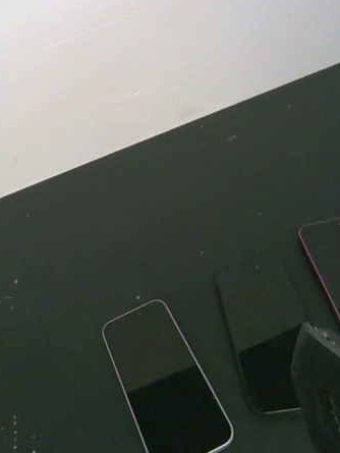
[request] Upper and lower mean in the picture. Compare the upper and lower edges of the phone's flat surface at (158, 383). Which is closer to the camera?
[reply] the lower edge
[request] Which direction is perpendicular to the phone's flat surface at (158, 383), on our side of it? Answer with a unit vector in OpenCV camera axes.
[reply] x=-0.20, y=-0.68, z=-0.71
